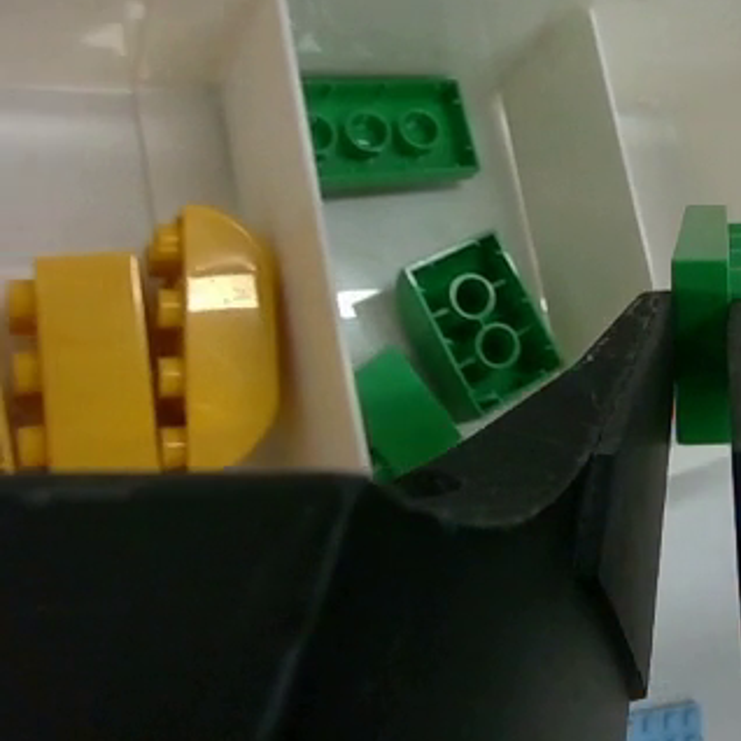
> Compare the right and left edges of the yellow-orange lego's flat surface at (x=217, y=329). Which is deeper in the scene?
the right edge
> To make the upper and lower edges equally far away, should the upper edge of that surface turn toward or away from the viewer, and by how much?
turn it 12 deg toward the viewer
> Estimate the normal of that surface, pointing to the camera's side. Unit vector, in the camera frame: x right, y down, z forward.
x=0.29, y=-0.16, z=-0.94
